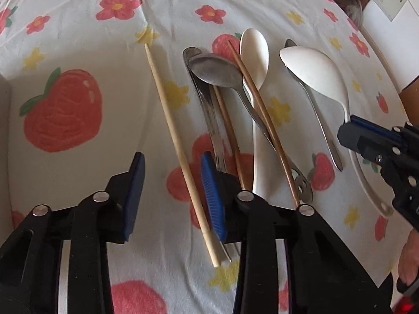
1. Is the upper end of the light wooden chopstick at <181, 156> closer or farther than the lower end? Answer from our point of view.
Farther
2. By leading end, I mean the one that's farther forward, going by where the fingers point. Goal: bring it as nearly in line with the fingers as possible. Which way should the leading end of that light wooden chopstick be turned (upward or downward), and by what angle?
Turn it 48 degrees downward
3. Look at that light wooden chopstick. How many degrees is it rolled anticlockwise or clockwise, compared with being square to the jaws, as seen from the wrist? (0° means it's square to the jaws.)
22 degrees anticlockwise
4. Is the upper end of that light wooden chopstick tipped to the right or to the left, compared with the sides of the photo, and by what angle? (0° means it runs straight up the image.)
18 degrees to the left
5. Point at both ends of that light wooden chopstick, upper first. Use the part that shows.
<146, 43> and <218, 266>
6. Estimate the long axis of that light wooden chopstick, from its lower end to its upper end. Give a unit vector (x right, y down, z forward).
[-0.34, -0.93, 0.15]
